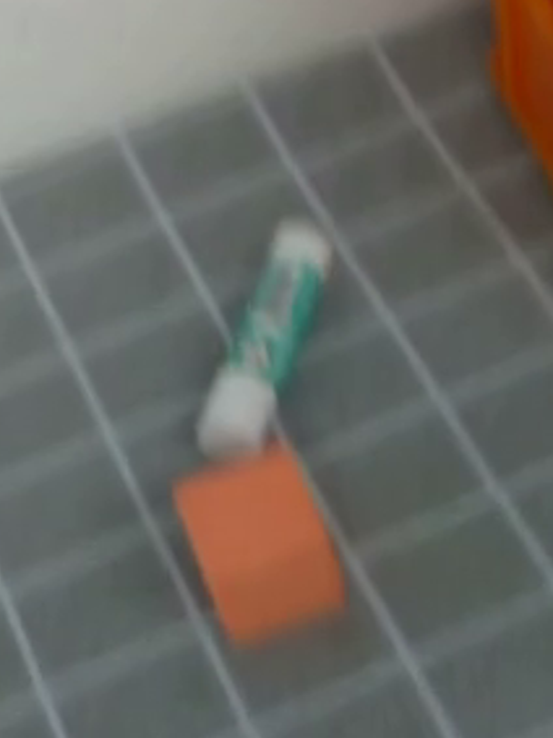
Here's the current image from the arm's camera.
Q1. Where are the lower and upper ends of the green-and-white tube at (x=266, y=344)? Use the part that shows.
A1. (x=217, y=460) and (x=316, y=226)

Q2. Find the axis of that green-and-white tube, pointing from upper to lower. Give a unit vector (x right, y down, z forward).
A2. [-0.32, 0.76, -0.56]

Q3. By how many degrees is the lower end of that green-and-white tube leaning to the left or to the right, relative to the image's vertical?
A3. 23° to the left

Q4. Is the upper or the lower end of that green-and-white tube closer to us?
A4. the lower end

